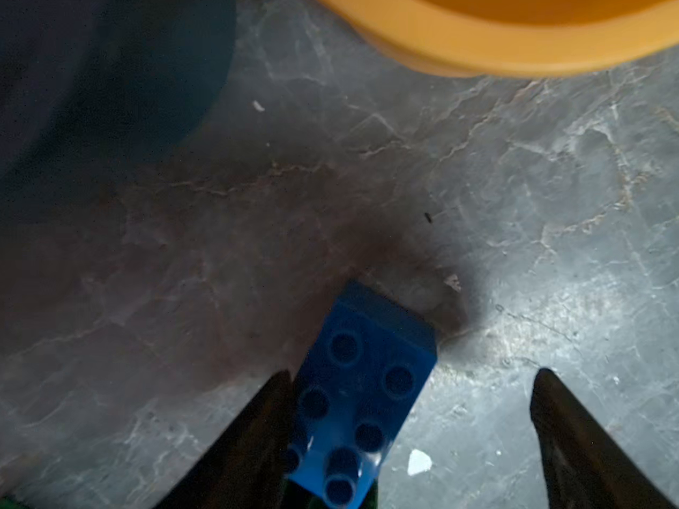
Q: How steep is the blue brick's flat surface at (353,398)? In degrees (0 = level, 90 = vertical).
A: 7 degrees.
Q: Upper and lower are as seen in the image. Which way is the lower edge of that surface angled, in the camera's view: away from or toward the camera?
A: Away from the camera.
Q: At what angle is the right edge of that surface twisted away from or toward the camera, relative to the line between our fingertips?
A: 1 degree away from the camera.
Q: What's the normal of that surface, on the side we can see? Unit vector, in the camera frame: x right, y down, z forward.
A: (-0.17, 0.15, -0.97)
